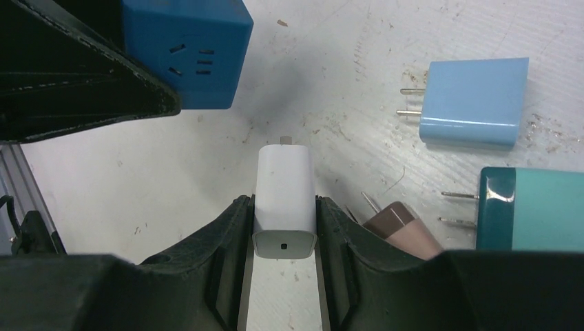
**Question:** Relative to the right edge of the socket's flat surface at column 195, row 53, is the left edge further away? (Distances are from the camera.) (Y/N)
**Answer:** N

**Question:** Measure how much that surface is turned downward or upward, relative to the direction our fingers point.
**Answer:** Downward by 3°

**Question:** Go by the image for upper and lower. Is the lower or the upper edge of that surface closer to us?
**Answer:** The upper edge

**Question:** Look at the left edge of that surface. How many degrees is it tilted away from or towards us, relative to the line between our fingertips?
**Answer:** Towards us by 22°

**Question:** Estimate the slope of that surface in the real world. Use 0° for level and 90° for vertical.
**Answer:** 80°

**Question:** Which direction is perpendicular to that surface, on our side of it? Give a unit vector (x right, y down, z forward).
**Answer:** [0.38, 0.74, -0.56]

